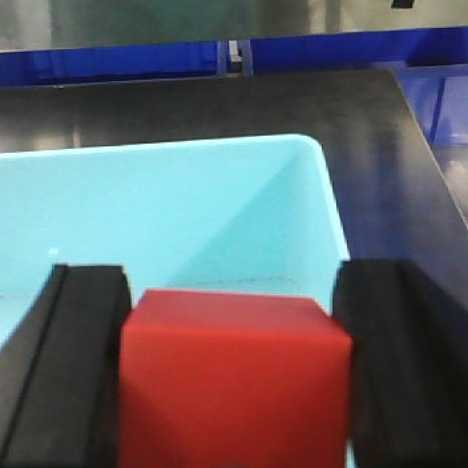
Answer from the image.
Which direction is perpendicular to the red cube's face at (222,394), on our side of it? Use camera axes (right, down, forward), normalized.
[0.08, 0.21, -0.98]
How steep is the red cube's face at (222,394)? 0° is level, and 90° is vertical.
59°
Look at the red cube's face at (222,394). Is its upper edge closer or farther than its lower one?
closer
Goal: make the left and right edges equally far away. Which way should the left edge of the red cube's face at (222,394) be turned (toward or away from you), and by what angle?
turn it away from me by 4°
